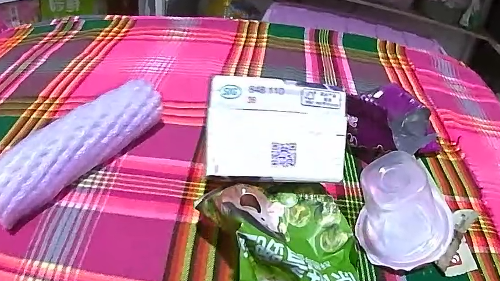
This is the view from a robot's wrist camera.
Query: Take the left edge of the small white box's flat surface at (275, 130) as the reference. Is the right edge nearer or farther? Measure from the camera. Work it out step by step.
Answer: Normal (right, down, forward): (0.07, -0.04, -1.00)
Result: Farther
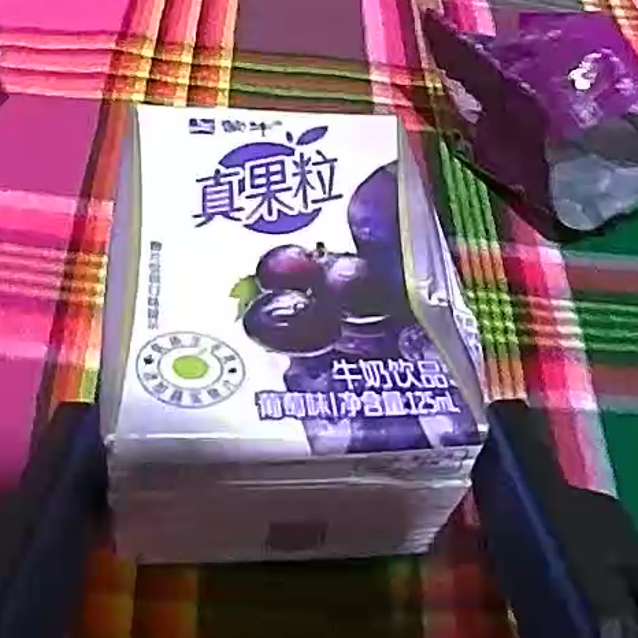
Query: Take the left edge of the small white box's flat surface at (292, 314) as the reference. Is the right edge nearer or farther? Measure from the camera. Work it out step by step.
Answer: Normal (right, down, forward): (0.17, -0.61, -0.78)
Result: Farther
